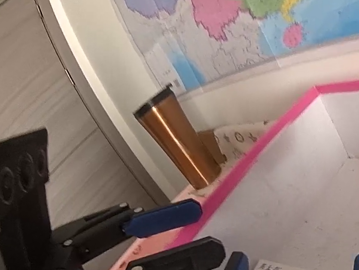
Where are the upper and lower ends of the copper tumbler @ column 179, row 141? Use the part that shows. column 150, row 99 and column 210, row 183
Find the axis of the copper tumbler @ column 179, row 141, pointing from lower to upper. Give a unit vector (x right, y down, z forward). (-0.57, -0.78, -0.24)
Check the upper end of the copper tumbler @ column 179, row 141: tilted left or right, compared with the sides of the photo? left
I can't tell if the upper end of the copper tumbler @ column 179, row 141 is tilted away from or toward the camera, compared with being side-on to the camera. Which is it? toward
